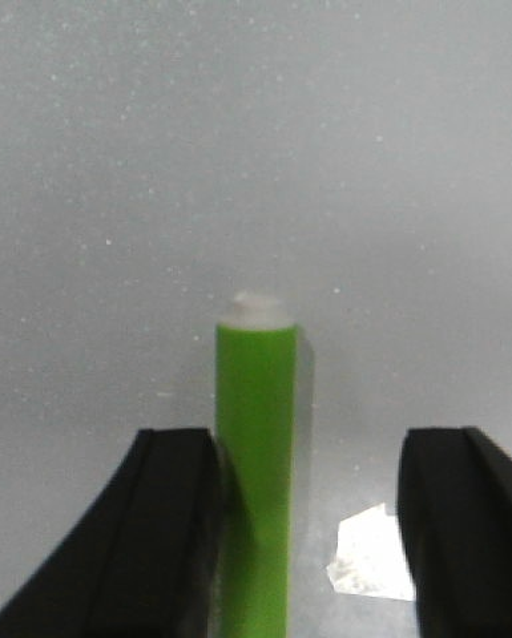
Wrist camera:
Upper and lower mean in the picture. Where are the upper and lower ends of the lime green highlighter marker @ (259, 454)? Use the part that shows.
(261, 293) and (256, 637)
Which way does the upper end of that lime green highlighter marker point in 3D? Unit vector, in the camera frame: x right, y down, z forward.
(0.01, -0.99, -0.11)
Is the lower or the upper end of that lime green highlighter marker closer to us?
the upper end
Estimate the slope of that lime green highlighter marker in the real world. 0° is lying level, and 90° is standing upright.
0°
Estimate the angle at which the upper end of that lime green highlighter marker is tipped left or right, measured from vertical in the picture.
right by 1°
